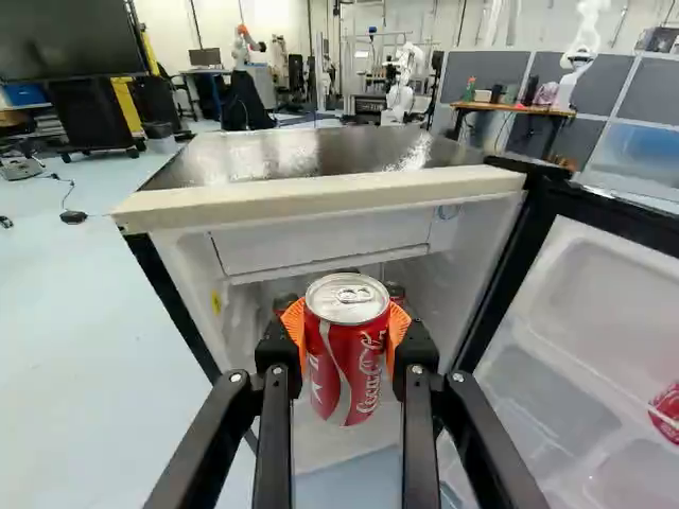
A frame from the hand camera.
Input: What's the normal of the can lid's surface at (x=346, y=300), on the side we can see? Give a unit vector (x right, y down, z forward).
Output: (0.03, -0.82, -0.57)
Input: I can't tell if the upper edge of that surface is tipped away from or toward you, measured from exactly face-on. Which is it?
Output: Away
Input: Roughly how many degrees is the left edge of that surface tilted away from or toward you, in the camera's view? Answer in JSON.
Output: {"direction": "toward", "degrees": 3}
